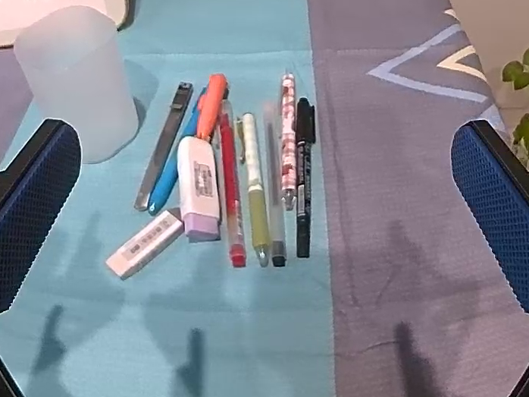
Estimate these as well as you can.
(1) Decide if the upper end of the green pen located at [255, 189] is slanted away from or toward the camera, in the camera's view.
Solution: away
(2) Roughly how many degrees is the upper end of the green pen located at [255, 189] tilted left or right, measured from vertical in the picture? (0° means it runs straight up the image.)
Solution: left by 7°
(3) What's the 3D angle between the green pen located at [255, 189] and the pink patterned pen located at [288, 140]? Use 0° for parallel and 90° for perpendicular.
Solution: 8°
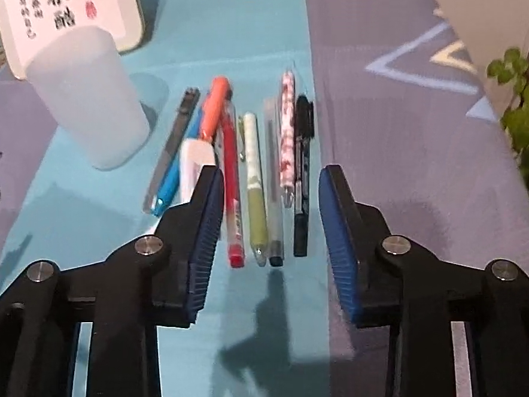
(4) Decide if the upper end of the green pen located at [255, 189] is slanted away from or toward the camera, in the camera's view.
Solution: away
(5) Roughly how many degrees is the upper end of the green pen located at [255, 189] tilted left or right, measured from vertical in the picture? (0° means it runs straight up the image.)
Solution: left by 4°
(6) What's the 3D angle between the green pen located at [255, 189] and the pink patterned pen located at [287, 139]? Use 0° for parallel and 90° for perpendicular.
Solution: 7°
